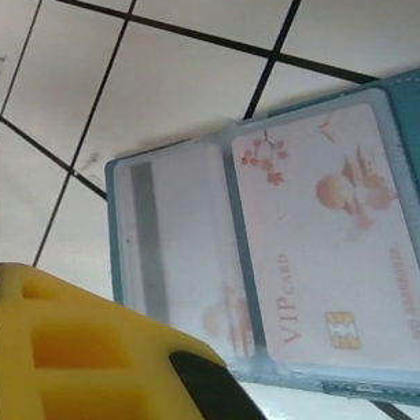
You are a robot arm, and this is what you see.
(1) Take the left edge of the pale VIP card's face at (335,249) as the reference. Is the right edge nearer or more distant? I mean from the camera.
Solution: Nearer.
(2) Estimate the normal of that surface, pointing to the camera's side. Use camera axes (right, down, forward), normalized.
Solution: (-0.59, -0.09, -0.80)
